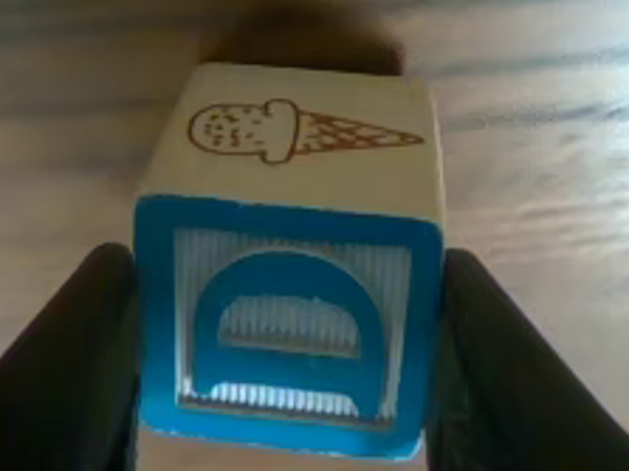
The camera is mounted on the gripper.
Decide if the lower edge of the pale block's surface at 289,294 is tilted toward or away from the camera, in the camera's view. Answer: away
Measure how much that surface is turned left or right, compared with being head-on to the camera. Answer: left by 7°
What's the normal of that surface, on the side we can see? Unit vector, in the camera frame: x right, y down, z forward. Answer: [-0.07, 0.47, -0.88]
